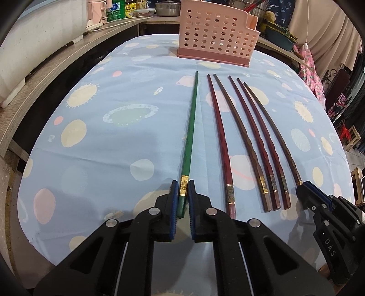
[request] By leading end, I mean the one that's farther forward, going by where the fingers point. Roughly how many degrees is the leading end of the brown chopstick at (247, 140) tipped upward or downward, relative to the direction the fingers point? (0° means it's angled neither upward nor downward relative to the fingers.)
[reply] up by 44°
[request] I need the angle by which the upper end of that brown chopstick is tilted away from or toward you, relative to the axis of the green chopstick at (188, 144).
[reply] toward by 8°
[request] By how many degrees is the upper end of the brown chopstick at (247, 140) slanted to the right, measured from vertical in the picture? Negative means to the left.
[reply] -22
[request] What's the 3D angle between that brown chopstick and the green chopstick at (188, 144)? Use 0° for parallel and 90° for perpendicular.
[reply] 14°
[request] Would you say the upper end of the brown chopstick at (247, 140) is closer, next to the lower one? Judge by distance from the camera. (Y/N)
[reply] N
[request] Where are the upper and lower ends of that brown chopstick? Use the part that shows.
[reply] (213, 74) and (268, 211)
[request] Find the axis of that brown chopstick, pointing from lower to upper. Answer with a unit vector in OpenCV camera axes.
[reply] (-0.13, -0.86, 0.50)
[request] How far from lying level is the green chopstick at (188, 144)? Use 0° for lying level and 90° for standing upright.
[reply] 0°
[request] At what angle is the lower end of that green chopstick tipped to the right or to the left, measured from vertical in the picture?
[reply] left by 7°
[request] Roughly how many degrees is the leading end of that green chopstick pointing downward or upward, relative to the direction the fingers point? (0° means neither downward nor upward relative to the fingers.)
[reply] up by 43°
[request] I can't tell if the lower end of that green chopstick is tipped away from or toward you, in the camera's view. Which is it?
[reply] toward
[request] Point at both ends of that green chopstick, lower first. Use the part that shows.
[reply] (179, 218) and (197, 71)
